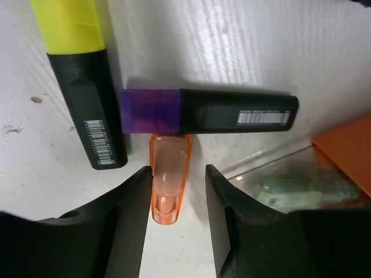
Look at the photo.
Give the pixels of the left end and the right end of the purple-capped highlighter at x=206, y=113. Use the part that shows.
x=120, y=111 and x=297, y=114
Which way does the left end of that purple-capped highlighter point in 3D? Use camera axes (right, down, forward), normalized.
(-0.99, 0.00, -0.16)
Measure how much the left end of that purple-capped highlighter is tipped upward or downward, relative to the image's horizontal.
1 degree upward
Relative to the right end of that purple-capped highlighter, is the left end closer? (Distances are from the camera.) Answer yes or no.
yes
